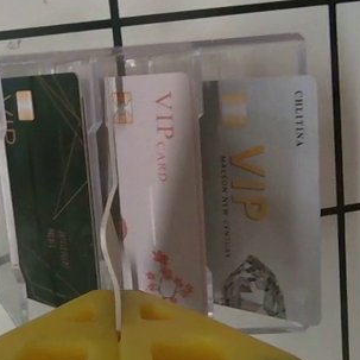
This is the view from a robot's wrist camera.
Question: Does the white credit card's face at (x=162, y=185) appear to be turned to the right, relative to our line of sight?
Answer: no

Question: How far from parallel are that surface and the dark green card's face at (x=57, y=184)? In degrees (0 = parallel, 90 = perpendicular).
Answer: 2 degrees

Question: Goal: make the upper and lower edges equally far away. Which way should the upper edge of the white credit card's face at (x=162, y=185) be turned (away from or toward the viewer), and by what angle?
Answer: turn it 16 degrees away from the viewer

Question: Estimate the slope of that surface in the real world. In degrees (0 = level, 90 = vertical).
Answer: 33 degrees

